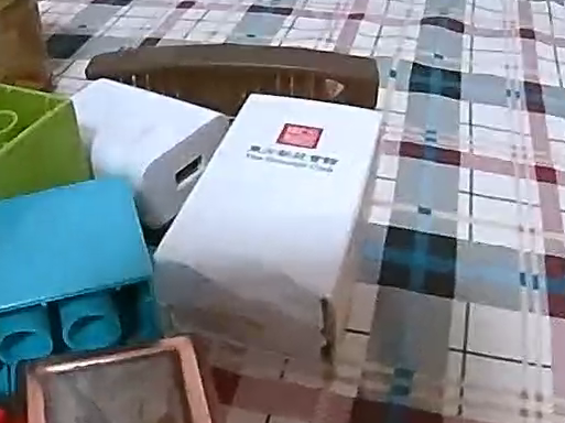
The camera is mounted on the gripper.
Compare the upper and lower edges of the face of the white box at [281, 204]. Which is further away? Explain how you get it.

Normal (right, down, forward): [0.03, -0.76, -0.65]
Result: upper

